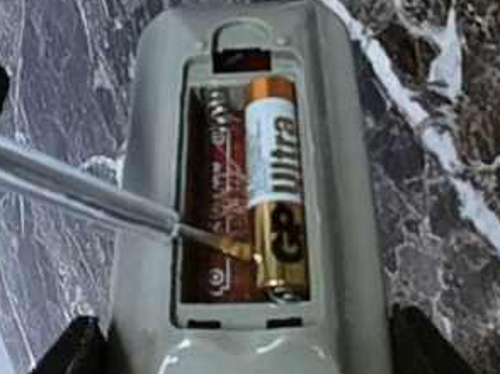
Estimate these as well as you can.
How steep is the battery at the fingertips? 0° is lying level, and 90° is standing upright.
26 degrees
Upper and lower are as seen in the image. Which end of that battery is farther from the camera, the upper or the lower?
upper
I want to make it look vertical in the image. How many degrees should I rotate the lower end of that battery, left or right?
turn it 4 degrees left
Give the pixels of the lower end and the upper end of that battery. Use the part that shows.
(283, 302) and (266, 76)
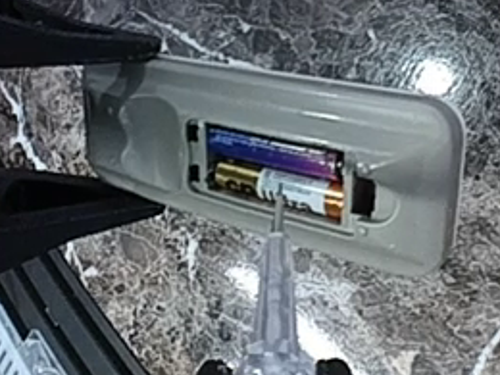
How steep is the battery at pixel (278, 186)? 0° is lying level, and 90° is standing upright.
3 degrees
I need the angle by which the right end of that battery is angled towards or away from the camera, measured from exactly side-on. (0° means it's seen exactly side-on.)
30 degrees towards
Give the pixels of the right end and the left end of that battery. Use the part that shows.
(344, 201) and (212, 171)
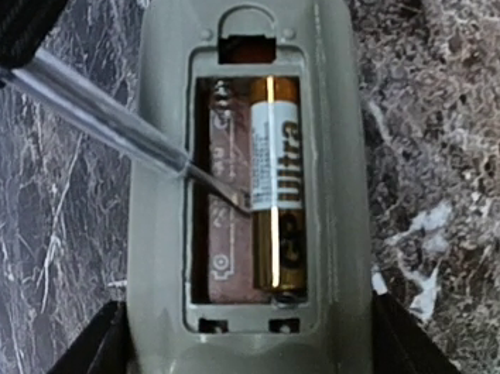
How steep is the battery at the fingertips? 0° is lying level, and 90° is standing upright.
7 degrees
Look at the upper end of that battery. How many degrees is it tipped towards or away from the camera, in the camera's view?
8 degrees away
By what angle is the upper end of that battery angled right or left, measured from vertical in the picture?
3 degrees left
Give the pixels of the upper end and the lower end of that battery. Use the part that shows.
(272, 77) and (282, 301)
